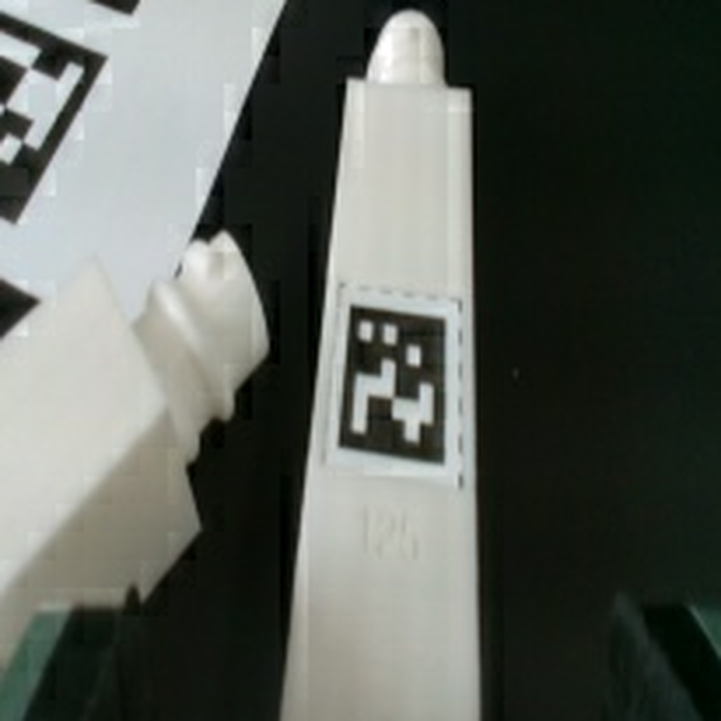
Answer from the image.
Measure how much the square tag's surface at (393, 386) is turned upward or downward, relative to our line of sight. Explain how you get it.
Normal (right, down, forward): [0.02, -0.61, -0.79]
Result: Up by 36 deg
